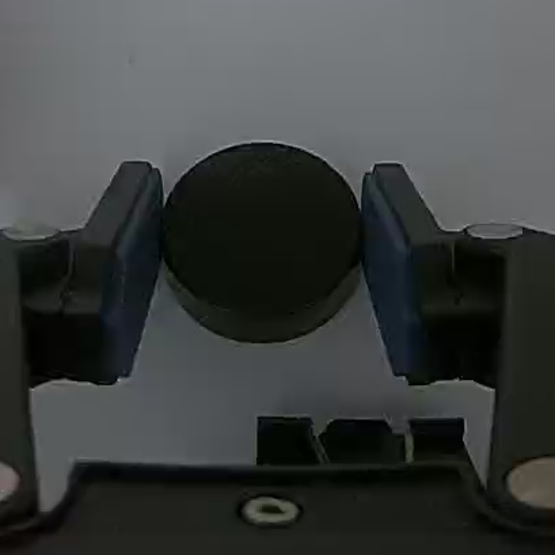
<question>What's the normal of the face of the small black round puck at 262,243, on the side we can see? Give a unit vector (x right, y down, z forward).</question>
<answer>x=-0.05, y=-0.35, z=-0.94</answer>
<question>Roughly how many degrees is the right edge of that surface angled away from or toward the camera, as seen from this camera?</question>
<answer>Toward by 4°.</answer>
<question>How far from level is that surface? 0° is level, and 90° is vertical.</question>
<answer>6°.</answer>
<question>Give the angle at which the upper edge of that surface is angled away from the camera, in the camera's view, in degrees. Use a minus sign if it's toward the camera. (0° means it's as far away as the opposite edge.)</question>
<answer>22</answer>
